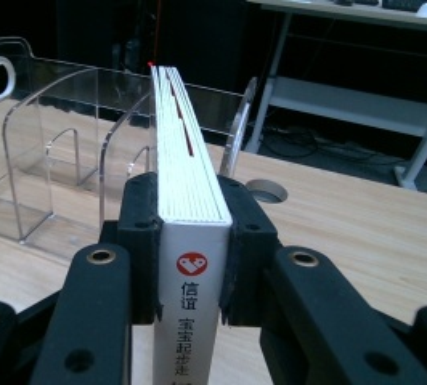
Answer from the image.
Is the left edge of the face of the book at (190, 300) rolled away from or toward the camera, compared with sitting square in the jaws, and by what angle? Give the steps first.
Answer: Normal (right, down, forward): x=0.16, y=0.46, z=-0.88
Line between the fingertips: x=0.98, y=0.01, z=0.18
Result: 0°
